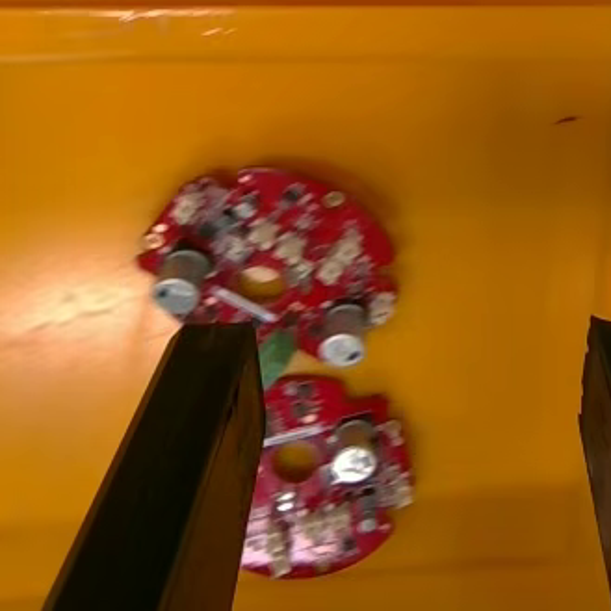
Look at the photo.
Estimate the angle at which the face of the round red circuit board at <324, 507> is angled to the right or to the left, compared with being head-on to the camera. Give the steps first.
Normal (right, down, forward): x=-0.08, y=0.47, z=-0.88
Result: 3 deg to the left

